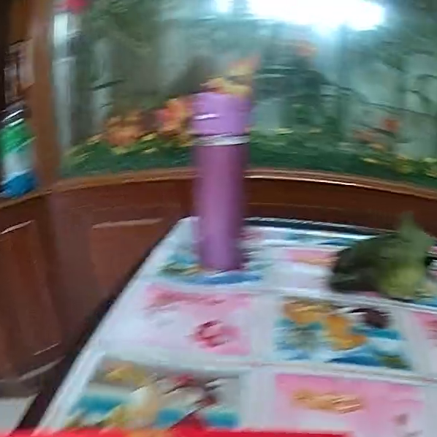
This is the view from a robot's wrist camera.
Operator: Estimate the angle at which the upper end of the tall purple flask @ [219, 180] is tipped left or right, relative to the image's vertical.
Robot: right by 3°
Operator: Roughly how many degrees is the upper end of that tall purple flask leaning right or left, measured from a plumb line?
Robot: left by 2°
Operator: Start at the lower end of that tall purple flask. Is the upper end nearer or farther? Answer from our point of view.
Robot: nearer
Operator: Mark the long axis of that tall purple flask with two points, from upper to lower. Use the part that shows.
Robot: [224, 92] and [216, 270]
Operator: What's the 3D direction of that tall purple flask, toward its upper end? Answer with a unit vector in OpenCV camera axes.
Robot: [0.02, -0.96, -0.30]
